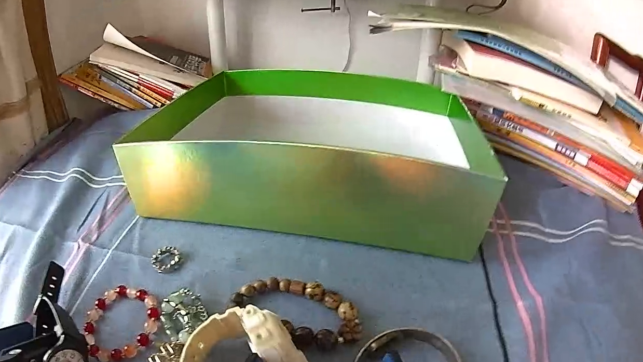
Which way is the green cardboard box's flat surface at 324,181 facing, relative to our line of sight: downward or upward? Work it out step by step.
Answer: Normal (right, down, forward): x=-0.18, y=0.53, z=-0.83
Result: Downward.
